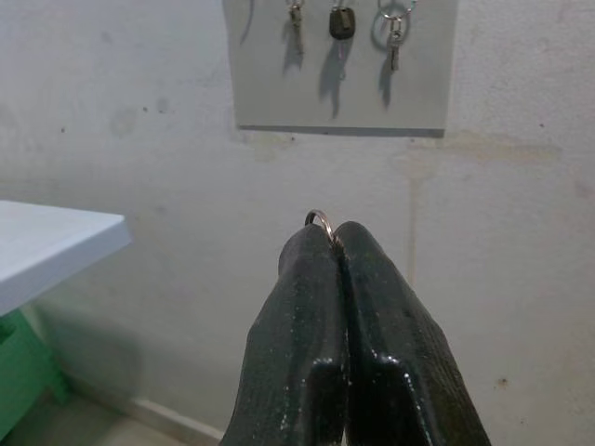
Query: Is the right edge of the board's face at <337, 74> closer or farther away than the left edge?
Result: Closer
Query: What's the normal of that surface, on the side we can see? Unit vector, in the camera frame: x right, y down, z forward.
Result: [-0.43, 0.43, -0.80]
